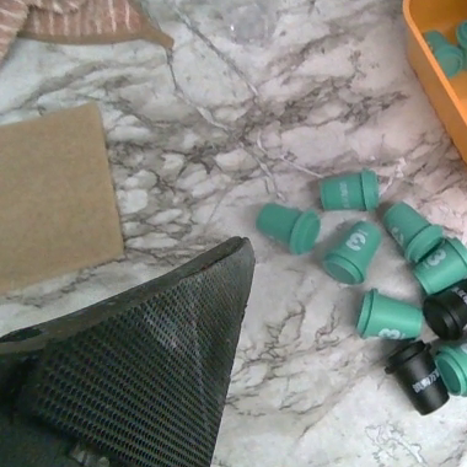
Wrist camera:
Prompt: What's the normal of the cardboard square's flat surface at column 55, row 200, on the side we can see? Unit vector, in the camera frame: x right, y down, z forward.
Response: (-0.24, -0.36, -0.90)

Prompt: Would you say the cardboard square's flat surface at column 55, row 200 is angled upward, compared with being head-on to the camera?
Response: Yes

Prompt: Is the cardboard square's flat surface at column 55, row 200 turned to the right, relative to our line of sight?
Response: No

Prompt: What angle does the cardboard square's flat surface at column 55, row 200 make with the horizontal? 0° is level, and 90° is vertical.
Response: 1°

